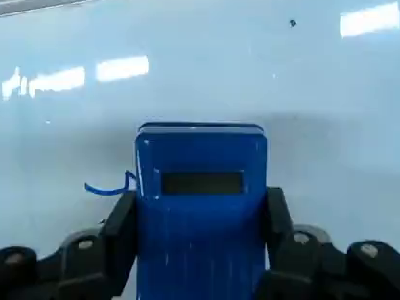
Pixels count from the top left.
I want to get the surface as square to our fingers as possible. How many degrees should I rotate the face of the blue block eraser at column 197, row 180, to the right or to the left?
Turn it left by 3°.
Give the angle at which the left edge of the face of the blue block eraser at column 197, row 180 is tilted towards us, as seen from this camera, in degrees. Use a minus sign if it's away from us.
-1
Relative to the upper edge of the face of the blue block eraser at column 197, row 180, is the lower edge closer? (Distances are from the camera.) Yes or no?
No.
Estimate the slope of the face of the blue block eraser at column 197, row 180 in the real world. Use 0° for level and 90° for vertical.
13°.
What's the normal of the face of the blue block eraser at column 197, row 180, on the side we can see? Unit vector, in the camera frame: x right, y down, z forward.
x=-0.02, y=0.18, z=-0.98
